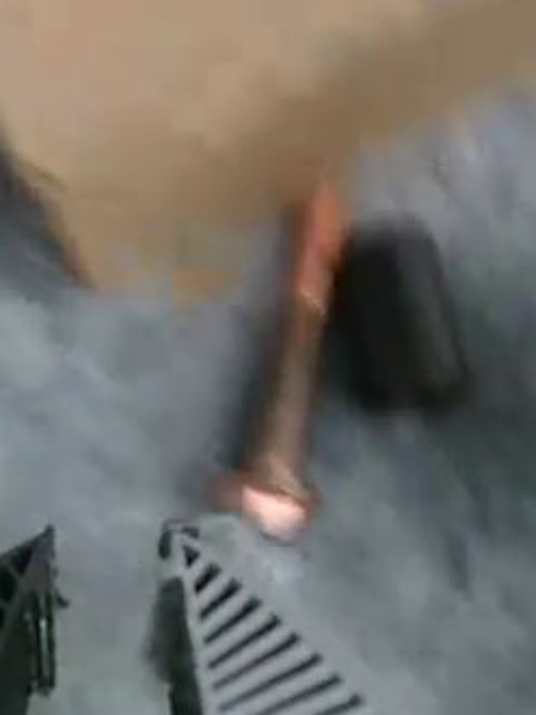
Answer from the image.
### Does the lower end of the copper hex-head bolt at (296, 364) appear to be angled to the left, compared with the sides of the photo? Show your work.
Ends: lower (264, 535); upper (331, 187)
Result: yes

